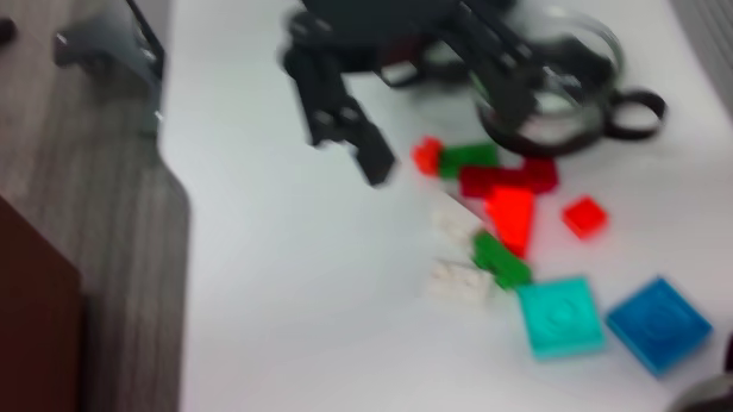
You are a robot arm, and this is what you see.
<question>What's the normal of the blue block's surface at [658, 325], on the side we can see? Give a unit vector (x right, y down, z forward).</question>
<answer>x=-0.20, y=-0.50, z=-0.84</answer>
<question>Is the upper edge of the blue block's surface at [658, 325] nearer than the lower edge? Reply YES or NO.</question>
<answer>NO</answer>
